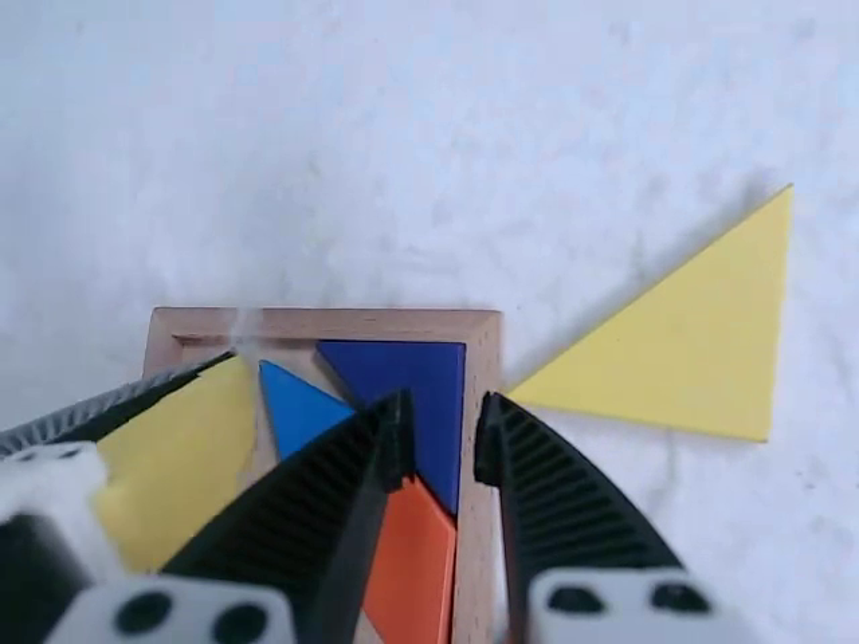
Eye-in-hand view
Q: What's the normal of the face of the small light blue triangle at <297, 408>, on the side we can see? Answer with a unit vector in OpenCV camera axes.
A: (-0.21, -0.18, -0.96)
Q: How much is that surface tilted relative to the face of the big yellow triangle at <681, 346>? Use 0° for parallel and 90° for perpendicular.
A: 2 deg.
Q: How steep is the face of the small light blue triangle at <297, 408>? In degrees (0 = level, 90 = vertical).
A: 4 deg.
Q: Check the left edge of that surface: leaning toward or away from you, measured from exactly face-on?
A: Away from me.
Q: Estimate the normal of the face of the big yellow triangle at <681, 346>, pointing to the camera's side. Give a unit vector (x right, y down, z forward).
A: (-0.21, -0.14, -0.97)
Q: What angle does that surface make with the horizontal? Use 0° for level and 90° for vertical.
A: 3 deg.
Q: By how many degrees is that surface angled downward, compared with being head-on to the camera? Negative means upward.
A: -6
